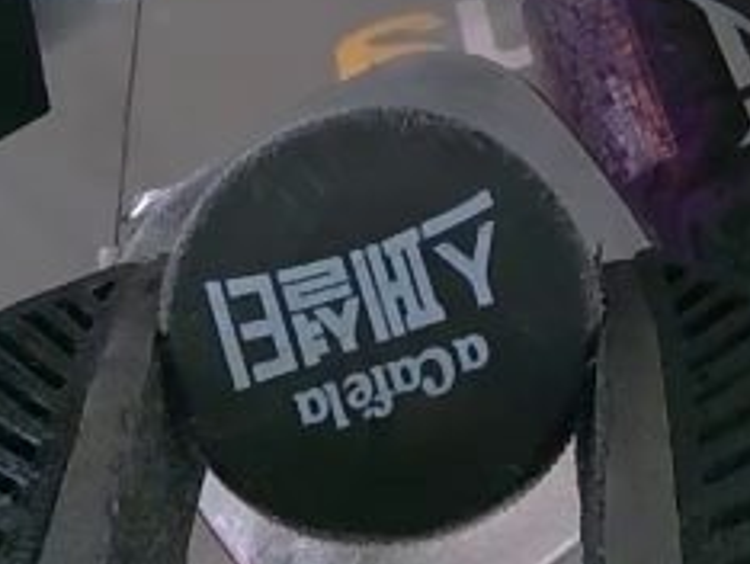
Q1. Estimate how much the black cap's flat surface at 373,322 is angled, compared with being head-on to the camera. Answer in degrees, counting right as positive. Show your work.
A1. Normal (right, down, forward): x=-0.06, y=0.06, z=-1.00
Result: -4

